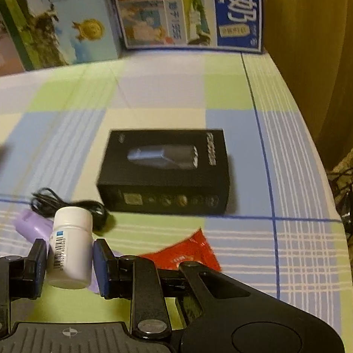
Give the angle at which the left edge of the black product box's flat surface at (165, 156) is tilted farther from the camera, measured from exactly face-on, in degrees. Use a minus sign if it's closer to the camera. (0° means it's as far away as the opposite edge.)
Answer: 3
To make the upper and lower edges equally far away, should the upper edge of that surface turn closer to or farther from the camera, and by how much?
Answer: Turn it 42° closer to the camera
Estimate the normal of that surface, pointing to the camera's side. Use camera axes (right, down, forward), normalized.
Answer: (0.00, -0.62, -0.79)
